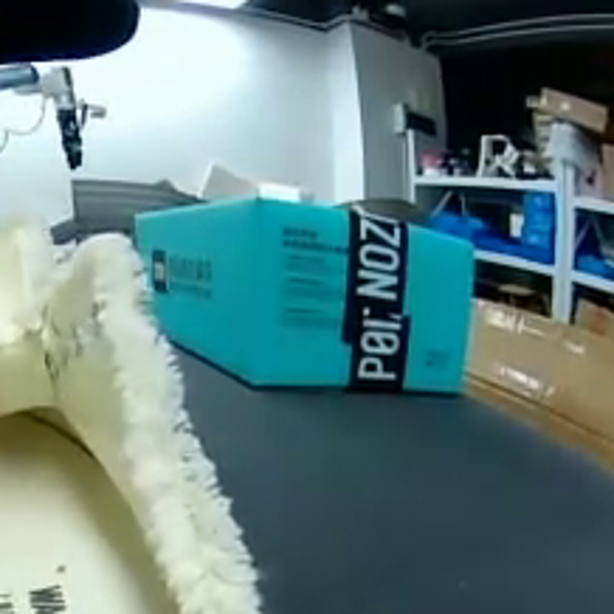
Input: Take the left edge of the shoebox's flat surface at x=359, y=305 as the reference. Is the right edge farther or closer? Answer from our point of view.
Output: farther
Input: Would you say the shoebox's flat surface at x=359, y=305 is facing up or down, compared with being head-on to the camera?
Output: down
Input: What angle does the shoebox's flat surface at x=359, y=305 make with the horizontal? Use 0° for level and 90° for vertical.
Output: 89 degrees
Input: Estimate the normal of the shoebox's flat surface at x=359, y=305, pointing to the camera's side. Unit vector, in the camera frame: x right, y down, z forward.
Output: [0.51, 0.13, -0.85]
